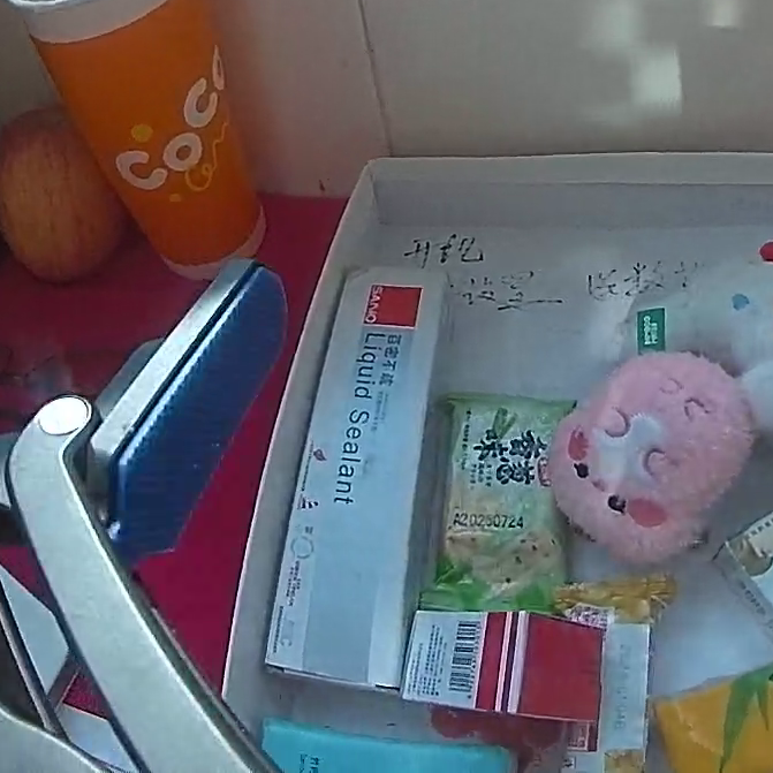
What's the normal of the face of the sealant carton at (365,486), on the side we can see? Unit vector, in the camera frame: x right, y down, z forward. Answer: [-0.21, -0.48, -0.85]
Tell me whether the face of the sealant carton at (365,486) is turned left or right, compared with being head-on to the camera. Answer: Left.
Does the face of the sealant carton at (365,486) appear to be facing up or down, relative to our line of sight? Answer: Up.
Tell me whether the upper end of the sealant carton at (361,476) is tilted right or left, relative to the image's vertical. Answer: Right.
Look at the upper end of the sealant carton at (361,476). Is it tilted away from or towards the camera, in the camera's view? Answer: Away.
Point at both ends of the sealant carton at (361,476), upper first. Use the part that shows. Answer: (400,265) and (332,683)
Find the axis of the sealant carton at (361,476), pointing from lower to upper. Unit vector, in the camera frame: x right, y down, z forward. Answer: [0.17, -0.87, 0.45]
